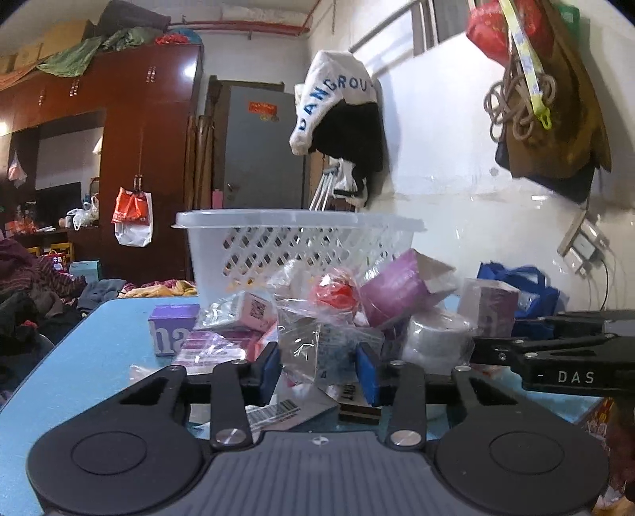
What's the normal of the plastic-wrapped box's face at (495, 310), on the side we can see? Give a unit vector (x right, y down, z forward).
x=0.02, y=-0.03, z=-1.00

